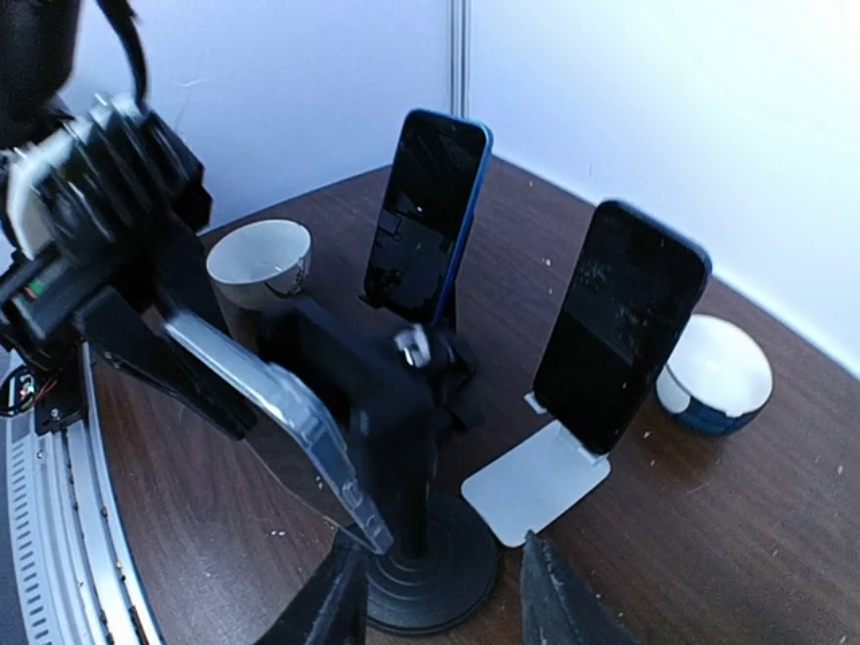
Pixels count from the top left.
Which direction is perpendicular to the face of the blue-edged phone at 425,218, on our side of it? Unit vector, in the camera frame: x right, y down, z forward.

(-0.59, 0.20, -0.78)

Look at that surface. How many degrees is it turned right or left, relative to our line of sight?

left by 36 degrees

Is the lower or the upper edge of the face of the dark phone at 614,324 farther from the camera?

the lower edge

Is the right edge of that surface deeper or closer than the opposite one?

closer

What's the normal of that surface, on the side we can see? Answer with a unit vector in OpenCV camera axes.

(-0.79, 0.24, -0.56)

